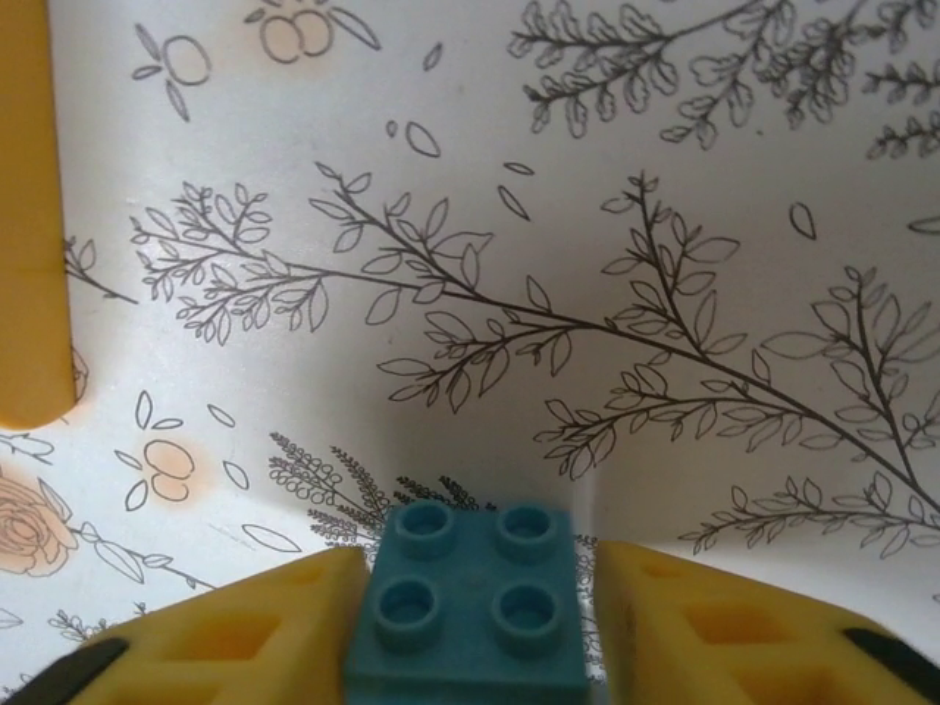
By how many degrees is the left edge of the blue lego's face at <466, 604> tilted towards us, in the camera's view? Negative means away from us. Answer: -1
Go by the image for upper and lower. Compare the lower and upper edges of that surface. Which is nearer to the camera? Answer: lower
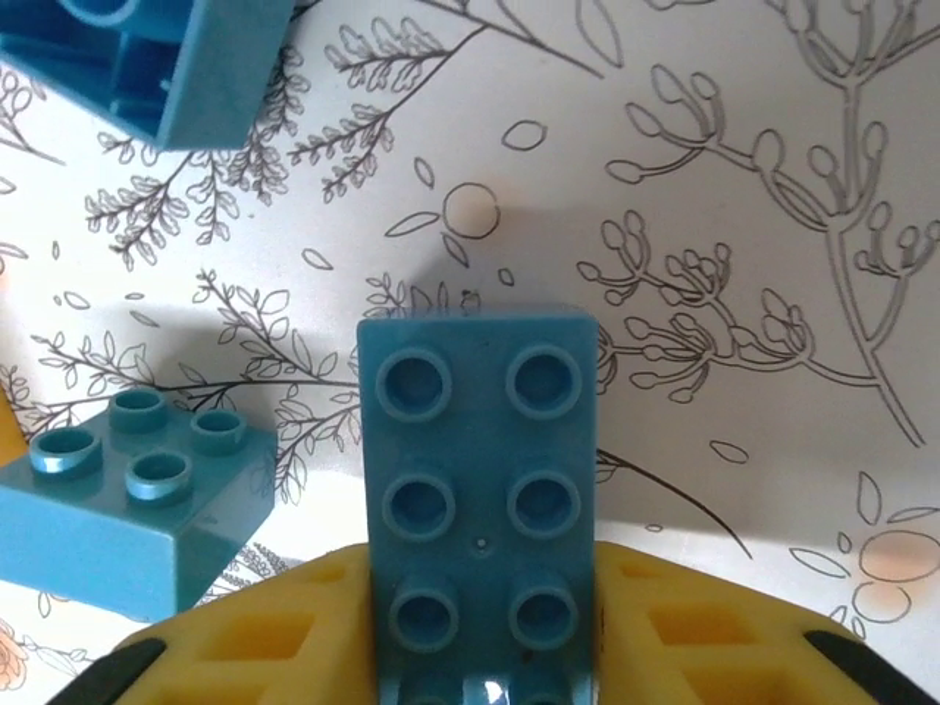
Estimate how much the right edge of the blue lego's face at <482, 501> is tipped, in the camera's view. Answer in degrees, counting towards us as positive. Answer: 0
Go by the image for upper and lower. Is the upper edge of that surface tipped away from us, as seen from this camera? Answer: no
